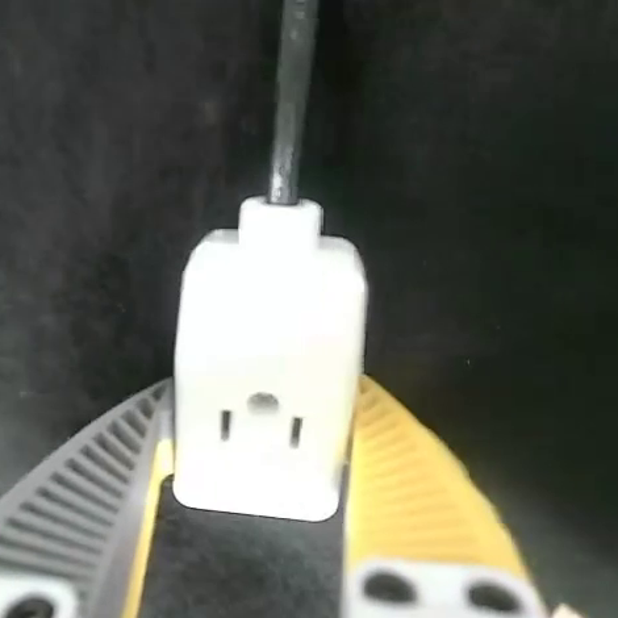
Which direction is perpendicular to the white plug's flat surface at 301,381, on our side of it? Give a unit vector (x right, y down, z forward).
x=0.00, y=0.34, z=-0.94
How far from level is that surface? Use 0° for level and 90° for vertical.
4 degrees
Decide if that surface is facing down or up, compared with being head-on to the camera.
down
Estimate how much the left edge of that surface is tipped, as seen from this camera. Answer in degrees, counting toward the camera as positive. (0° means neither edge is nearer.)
-1
